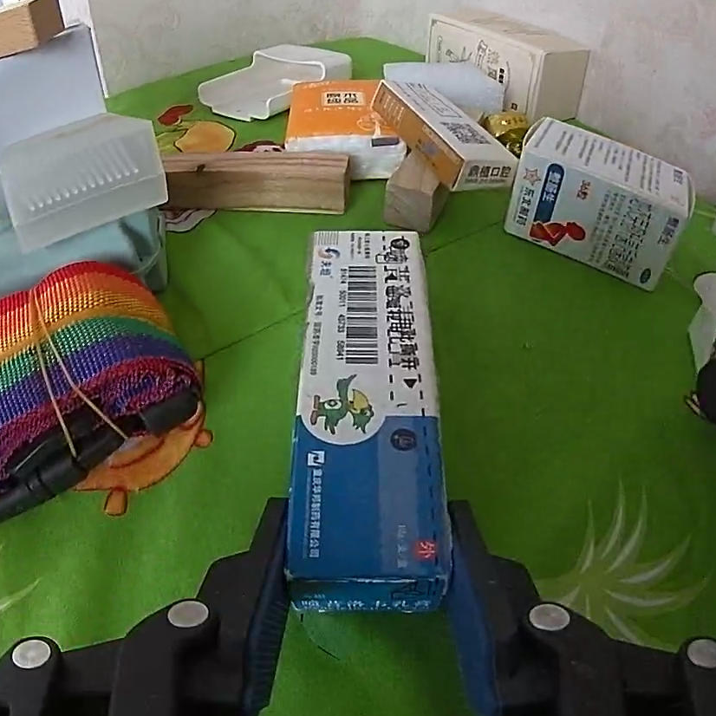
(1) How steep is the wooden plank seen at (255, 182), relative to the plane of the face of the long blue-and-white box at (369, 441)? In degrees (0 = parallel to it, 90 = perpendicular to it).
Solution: 1°
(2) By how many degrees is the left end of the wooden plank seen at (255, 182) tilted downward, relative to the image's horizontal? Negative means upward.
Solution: 0
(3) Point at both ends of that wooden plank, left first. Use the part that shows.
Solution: (162, 183) and (349, 185)
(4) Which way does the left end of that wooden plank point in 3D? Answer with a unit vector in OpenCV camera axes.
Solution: (-1.00, -0.08, 0.06)
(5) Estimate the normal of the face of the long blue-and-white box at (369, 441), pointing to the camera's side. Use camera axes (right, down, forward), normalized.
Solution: (-0.02, -0.64, -0.77)
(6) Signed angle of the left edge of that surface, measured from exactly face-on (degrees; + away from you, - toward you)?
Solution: 0
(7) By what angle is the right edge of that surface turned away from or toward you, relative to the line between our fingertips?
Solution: toward me by 1°
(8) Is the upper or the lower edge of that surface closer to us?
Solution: the lower edge
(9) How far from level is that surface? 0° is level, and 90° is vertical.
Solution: 2°
